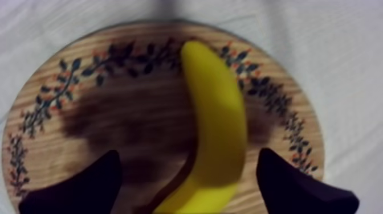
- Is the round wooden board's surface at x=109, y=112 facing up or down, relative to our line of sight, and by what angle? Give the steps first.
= Normal (right, down, forward): (0.16, 0.36, -0.92)
Result: 23 deg down
